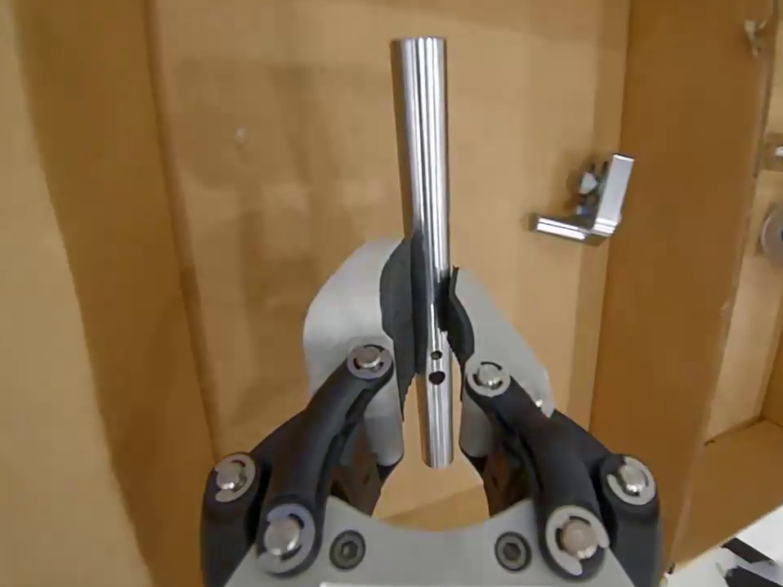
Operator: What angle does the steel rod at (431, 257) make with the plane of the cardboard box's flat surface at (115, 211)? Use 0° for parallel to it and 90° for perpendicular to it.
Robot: 5 degrees
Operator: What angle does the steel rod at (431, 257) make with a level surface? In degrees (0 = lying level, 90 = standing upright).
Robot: 7 degrees
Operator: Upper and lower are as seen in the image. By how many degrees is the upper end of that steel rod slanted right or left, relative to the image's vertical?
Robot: Left by 3 degrees
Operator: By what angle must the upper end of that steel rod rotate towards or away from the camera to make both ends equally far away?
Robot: Turn it away from the camera by 28 degrees
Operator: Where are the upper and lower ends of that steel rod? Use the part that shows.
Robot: (418, 36) and (443, 468)
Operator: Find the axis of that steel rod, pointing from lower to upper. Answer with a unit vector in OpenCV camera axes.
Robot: x=-0.10, y=-0.89, z=-0.44
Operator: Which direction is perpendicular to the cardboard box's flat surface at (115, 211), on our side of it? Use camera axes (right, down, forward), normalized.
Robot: x=0.99, y=-0.09, z=0.14
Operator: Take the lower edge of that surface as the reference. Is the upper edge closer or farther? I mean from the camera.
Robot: Farther
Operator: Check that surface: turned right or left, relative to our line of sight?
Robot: Right
